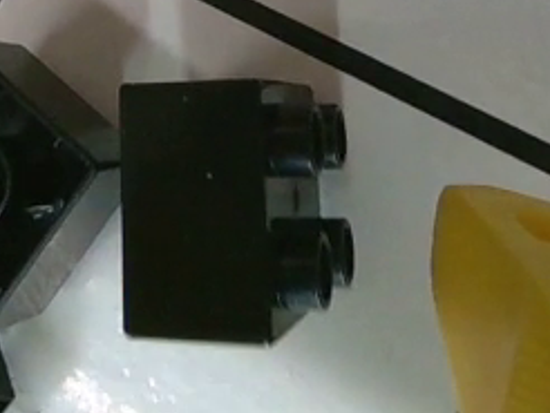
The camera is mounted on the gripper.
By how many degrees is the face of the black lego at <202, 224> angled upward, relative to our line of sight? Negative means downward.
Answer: -6
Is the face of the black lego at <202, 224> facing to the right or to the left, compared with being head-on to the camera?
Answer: To the left
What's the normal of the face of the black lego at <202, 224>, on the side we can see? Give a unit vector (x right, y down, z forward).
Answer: (-0.22, 0.08, -0.97)
